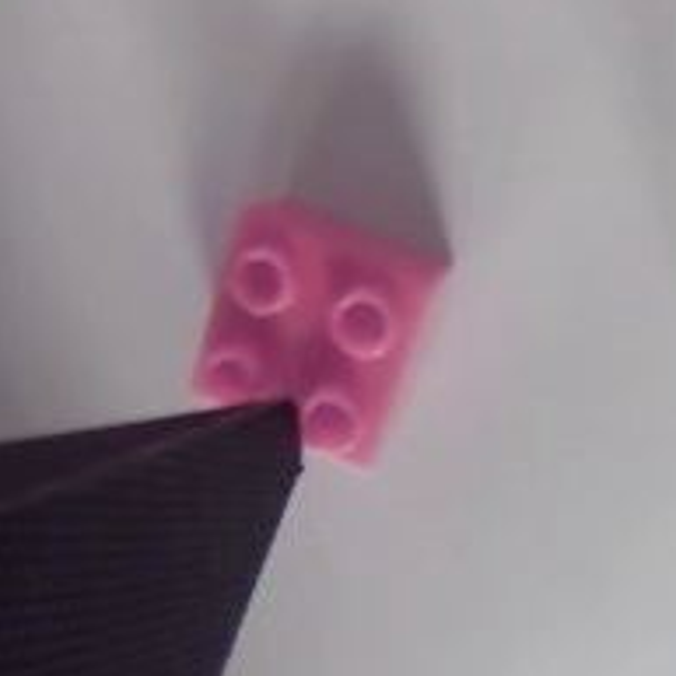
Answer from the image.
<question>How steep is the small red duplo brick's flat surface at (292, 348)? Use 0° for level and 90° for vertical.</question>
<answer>0°</answer>
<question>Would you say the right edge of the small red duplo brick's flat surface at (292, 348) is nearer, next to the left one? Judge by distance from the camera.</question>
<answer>yep</answer>
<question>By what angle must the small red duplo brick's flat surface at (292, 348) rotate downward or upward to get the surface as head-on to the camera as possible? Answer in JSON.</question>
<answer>{"turn": "up", "degrees": 16}</answer>
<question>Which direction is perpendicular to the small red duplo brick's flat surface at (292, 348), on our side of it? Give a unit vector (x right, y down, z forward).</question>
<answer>x=-0.27, y=0.25, z=-0.93</answer>
